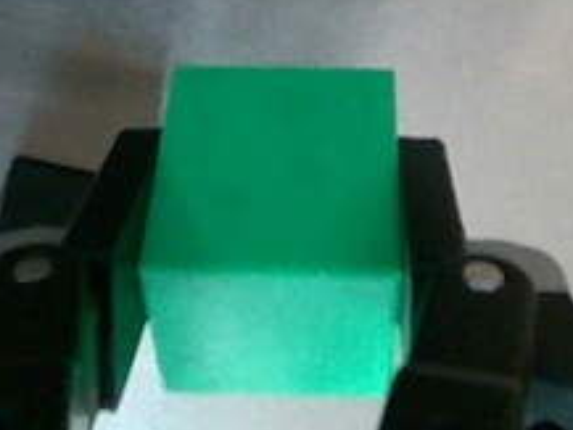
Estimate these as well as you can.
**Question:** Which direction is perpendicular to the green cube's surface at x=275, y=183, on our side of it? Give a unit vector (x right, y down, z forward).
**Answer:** (0.02, -0.49, -0.87)

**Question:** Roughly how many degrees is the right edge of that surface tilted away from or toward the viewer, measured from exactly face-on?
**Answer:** Away by 1 deg

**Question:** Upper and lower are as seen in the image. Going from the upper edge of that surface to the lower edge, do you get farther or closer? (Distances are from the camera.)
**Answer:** Closer

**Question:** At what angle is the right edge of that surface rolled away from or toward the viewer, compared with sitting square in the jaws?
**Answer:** Away by 4 deg

